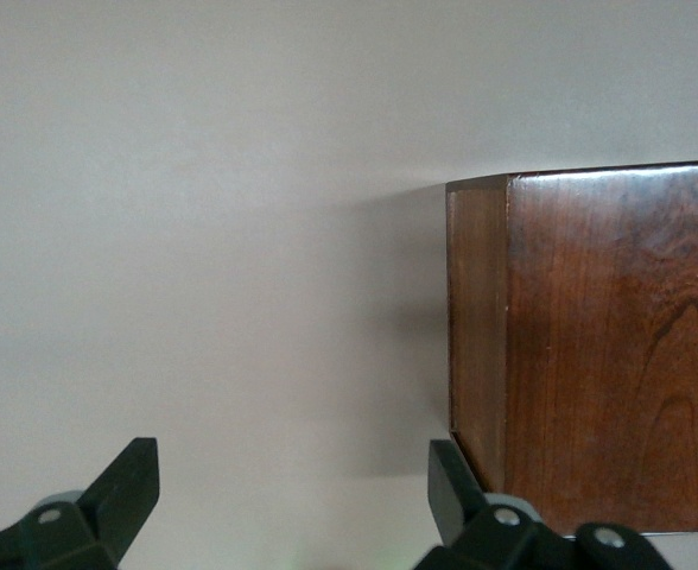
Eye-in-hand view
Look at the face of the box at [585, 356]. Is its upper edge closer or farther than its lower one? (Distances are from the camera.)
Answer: closer
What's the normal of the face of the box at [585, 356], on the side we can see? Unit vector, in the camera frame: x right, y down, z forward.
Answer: x=0.03, y=0.17, z=-0.98
